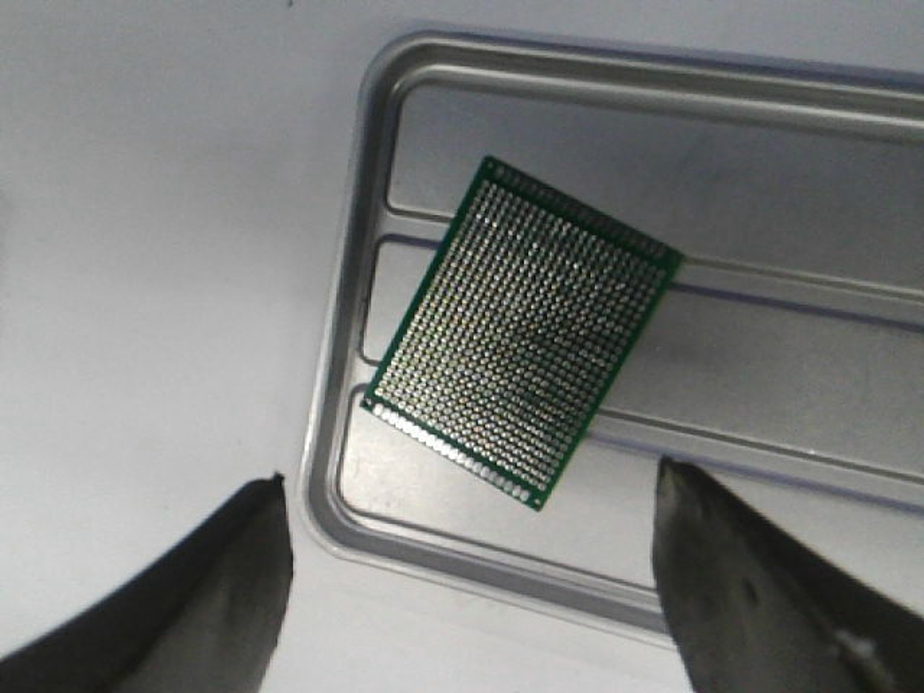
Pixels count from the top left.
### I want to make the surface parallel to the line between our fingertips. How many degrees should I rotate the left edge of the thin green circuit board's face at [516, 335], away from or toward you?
Turn it toward me by 11 degrees.

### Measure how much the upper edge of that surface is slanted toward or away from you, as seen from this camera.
Toward me by 3 degrees.

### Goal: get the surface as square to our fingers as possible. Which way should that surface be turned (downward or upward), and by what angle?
Turn it downward by 19 degrees.

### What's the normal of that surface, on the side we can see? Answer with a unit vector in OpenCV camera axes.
x=-0.21, y=0.06, z=-0.98

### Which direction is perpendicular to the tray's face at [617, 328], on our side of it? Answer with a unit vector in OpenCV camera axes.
x=-0.20, y=0.06, z=-0.98

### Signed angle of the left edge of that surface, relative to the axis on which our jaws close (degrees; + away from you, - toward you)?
11

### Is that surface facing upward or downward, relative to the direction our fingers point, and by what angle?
Upward by 18 degrees.

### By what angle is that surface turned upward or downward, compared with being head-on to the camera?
Downward by 2 degrees.

